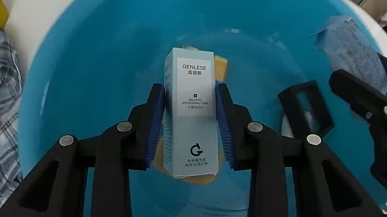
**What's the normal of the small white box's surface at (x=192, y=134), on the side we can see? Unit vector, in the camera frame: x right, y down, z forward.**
x=0.33, y=0.00, z=-0.94

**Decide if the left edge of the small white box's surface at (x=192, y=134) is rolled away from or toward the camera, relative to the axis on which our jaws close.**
toward the camera

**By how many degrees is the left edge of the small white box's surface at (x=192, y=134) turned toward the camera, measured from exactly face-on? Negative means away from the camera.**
19

